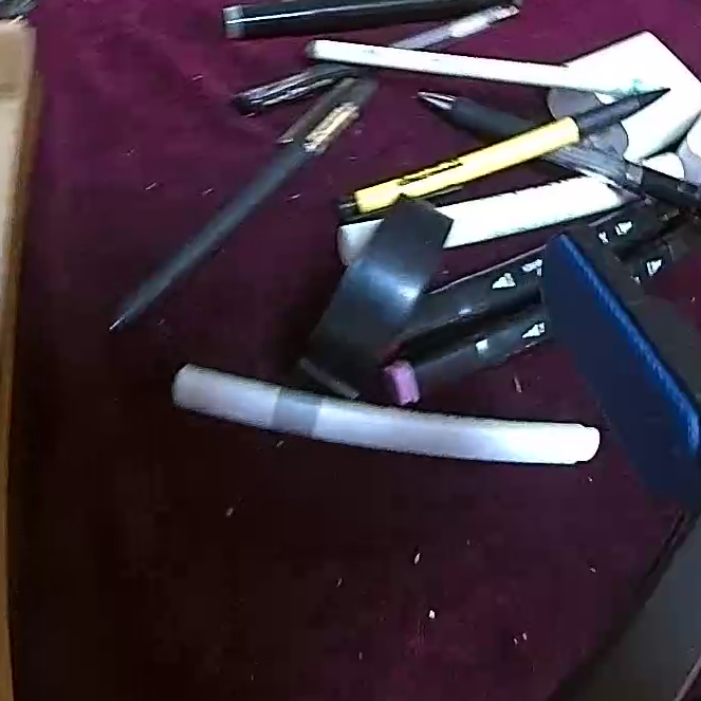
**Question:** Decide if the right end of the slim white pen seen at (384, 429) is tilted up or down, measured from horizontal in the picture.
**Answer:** down

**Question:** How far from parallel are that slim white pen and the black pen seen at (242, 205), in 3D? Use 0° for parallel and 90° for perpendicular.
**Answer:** 64 degrees

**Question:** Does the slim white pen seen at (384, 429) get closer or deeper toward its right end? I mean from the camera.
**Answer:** deeper

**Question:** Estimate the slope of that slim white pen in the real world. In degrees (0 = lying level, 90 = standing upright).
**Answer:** 0 degrees

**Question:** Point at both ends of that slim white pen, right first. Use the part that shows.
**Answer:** (598, 446) and (173, 384)

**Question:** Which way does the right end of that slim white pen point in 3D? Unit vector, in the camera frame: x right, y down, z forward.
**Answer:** (0.98, 0.19, 0.07)

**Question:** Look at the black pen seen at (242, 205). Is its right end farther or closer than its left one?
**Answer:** farther

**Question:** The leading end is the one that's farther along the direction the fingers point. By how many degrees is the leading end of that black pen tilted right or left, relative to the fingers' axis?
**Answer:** right by 43 degrees

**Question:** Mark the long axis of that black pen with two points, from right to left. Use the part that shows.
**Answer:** (370, 77) and (110, 329)

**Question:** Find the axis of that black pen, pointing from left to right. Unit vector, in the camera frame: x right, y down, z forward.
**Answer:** (0.58, -0.74, 0.34)

